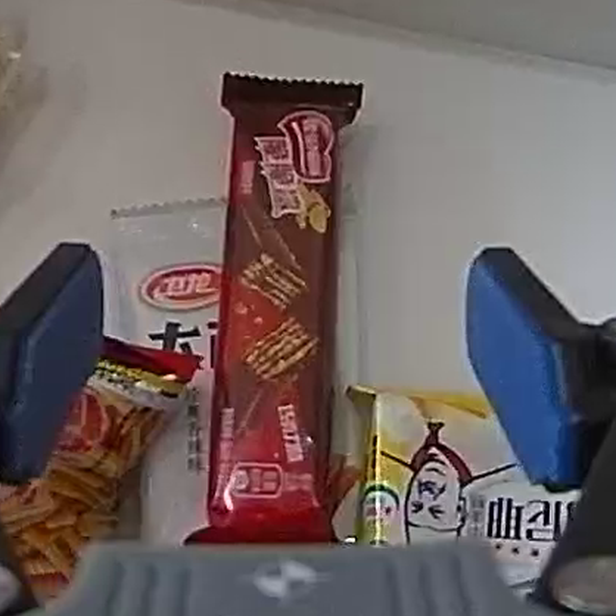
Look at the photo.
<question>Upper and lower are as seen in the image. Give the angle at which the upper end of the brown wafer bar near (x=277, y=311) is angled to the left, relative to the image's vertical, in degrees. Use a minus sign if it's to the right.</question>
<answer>-2</answer>
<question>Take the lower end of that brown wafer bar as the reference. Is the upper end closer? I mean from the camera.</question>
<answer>no</answer>
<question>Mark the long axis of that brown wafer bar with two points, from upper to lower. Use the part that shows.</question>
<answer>(x=287, y=76) and (x=268, y=544)</answer>
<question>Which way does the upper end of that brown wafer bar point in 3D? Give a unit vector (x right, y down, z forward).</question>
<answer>(0.03, -0.95, 0.32)</answer>
